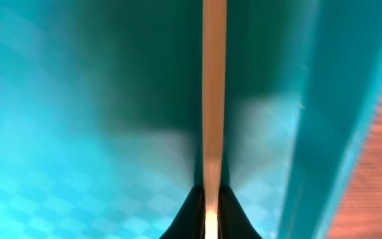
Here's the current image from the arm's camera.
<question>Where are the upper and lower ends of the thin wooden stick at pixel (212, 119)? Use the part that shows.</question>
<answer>(215, 0) and (210, 238)</answer>
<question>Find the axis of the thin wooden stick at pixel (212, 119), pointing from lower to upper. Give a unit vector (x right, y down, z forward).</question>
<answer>x=-0.03, y=-0.89, z=-0.45</answer>
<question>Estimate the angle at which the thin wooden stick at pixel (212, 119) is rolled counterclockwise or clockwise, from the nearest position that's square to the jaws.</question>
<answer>Clockwise by 1 degree.</answer>
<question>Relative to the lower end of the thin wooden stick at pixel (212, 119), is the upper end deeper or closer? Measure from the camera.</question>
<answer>Closer.</answer>
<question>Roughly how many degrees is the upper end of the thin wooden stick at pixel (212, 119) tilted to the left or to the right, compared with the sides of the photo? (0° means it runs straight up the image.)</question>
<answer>To the right by 1 degree.</answer>
